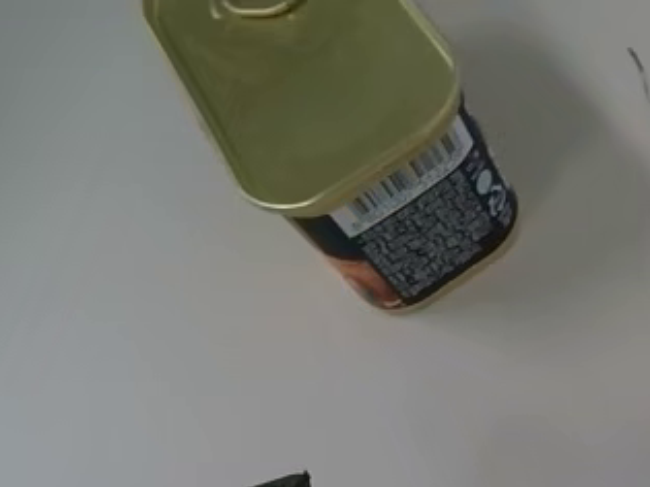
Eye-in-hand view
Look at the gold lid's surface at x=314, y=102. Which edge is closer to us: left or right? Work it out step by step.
Normal (right, down, forward): (-0.49, -0.54, -0.69)
Result: right
